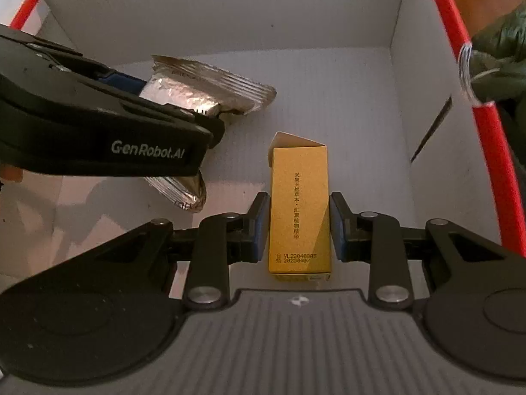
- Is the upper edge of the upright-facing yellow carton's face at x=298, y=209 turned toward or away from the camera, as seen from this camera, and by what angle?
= Away by 19°.
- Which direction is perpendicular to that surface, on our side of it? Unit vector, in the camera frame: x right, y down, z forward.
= x=-0.16, y=-0.36, z=-0.92
